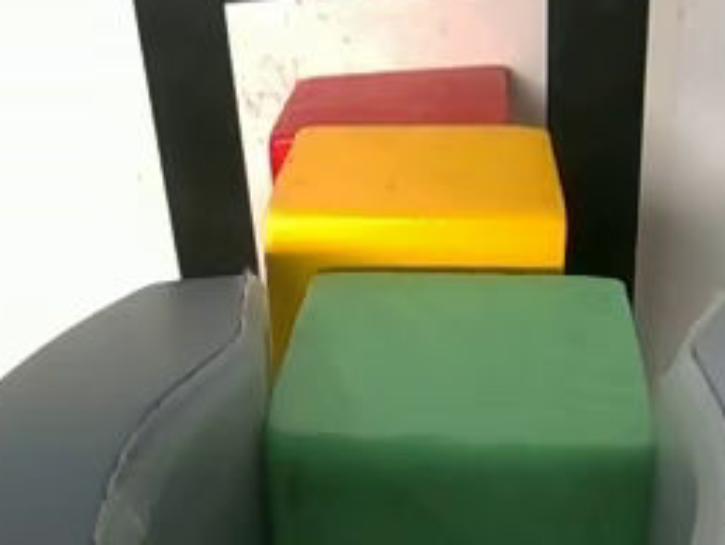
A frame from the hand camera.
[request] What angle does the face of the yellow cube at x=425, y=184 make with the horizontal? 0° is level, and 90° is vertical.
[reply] 90 deg
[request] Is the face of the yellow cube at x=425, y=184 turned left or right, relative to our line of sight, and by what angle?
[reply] Right by 3 deg
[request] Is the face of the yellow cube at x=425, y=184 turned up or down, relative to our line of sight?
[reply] Up
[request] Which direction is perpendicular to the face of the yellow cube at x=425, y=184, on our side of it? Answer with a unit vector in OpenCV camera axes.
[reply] x=0.00, y=-0.91, z=-0.42
